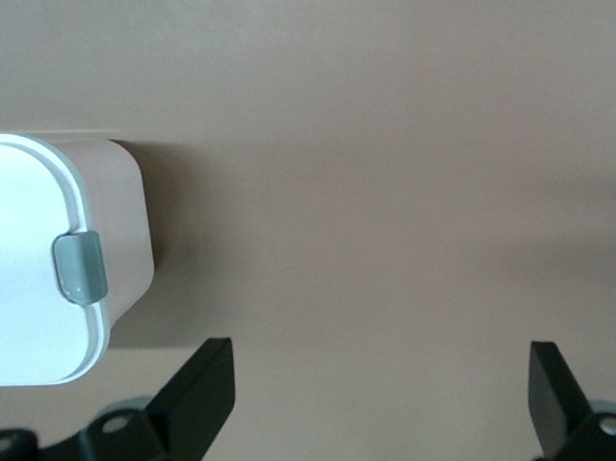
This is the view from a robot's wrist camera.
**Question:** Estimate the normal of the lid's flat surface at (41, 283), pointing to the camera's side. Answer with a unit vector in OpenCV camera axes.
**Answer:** [-0.22, 0.31, -0.93]

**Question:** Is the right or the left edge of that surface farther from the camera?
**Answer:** The left edge.

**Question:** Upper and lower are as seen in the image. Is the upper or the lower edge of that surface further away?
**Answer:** The lower edge.

